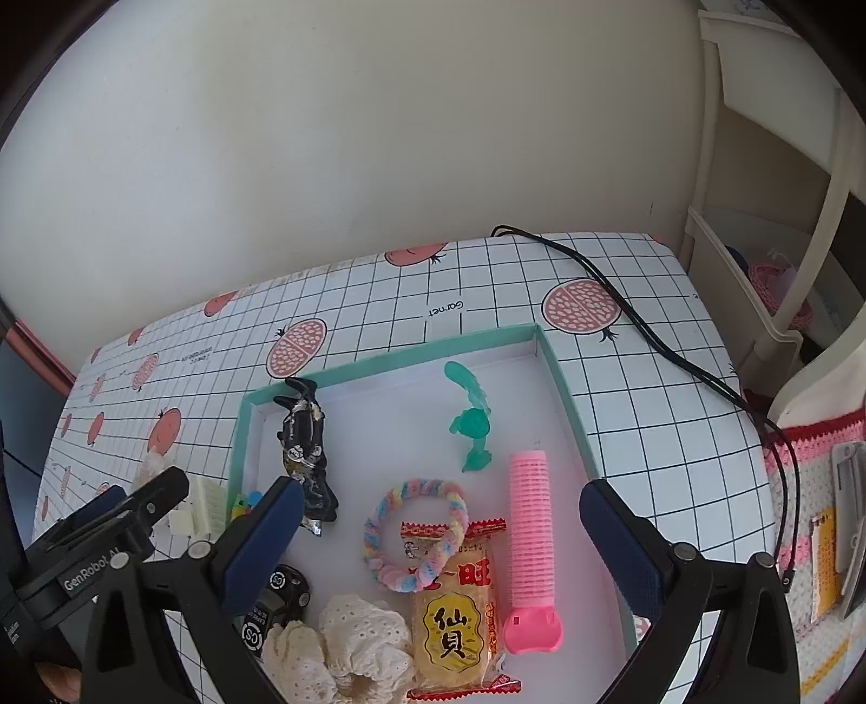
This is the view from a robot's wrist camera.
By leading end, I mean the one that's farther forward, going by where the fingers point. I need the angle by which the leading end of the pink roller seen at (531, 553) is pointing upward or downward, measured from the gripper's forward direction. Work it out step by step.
Ends: upper (528, 451); lower (529, 653)
Axis, lower to upper (right, down, forward): (0.07, -0.75, 0.65)
Fingers: (0.02, -0.17, 0.99)
Result: 39 deg up.

